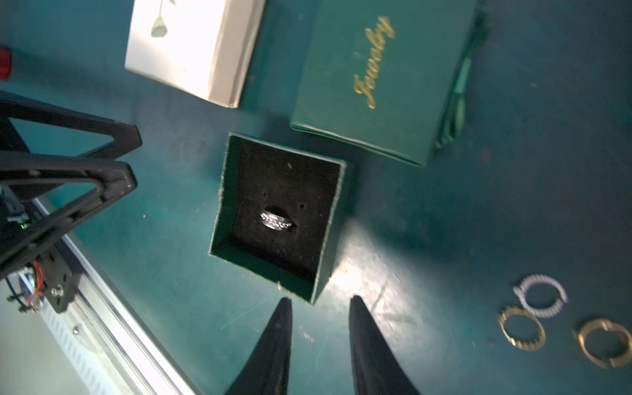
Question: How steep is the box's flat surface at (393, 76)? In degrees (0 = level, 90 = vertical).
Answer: 3 degrees

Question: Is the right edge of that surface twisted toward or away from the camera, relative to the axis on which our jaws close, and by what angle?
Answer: toward by 19 degrees

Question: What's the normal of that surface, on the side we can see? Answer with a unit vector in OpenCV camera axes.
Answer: (-0.32, 0.11, -0.94)

